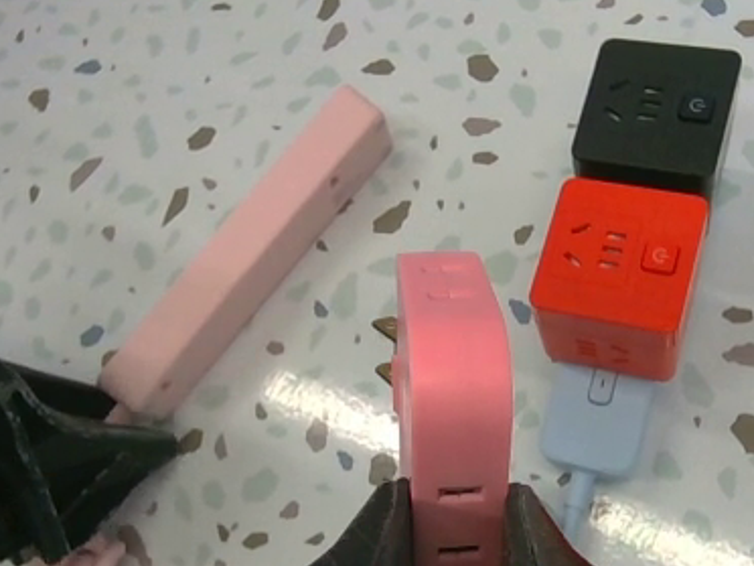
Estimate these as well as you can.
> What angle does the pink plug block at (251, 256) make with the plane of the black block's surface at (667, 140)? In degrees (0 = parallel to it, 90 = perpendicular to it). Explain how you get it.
Ends: upper (375, 108); lower (126, 407)
Axis, lower to upper (right, down, forward): (0.64, -0.77, 0.09)
Other normal: (-0.33, -0.39, -0.86)
Result: 1 deg
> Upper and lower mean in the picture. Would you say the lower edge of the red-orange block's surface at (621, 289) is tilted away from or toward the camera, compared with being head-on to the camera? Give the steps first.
Normal (right, down, forward): (-0.32, -0.42, -0.85)
Result: toward
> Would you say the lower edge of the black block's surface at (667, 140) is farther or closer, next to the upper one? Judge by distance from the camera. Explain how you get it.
Normal (right, down, forward): (-0.33, -0.39, -0.86)
Result: closer
